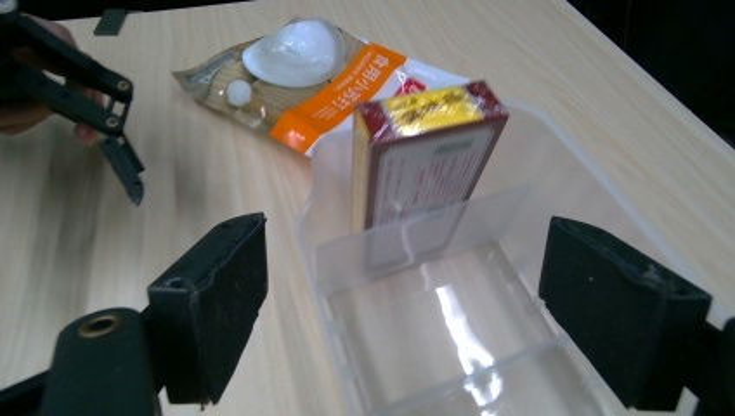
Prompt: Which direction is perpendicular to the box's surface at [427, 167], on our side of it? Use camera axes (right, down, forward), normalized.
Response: x=0.31, y=0.80, z=-0.51

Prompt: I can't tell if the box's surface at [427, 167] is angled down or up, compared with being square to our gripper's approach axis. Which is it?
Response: down

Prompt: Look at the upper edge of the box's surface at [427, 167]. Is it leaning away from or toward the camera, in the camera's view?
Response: toward the camera

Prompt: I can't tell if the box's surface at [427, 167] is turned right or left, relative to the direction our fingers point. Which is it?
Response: right

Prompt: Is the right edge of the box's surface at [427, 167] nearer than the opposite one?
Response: no

